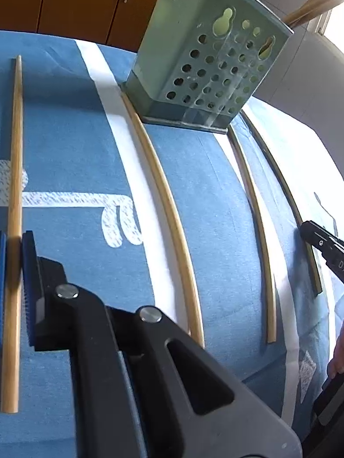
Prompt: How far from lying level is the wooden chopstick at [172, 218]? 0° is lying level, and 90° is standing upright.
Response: 1°

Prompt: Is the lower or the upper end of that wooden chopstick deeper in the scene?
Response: upper

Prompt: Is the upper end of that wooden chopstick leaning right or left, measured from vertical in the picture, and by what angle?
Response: 16° left

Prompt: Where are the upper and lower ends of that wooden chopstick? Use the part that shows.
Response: [123, 92] and [198, 348]

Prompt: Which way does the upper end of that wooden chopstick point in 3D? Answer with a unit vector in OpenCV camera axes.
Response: x=-0.29, y=-0.89, z=0.35

